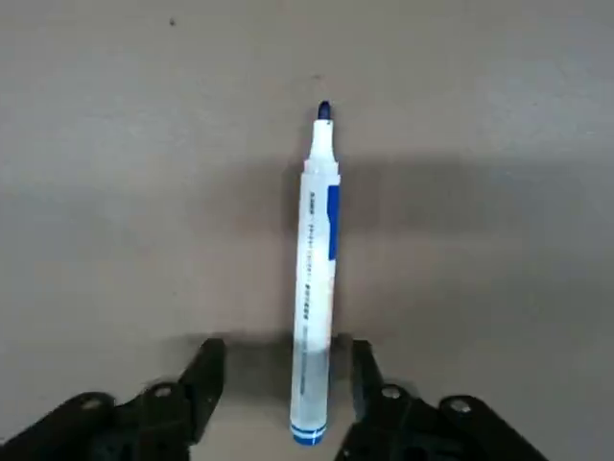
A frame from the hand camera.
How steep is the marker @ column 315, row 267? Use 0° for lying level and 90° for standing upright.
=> 2°
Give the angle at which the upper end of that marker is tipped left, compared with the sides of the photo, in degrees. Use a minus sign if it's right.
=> -3
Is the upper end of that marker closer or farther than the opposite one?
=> Closer
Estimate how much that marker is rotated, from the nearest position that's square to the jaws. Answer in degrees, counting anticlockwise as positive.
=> -3
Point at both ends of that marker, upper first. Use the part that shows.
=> column 323, row 101 and column 307, row 445
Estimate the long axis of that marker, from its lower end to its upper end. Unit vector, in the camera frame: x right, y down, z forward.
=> (0.04, -0.99, -0.12)
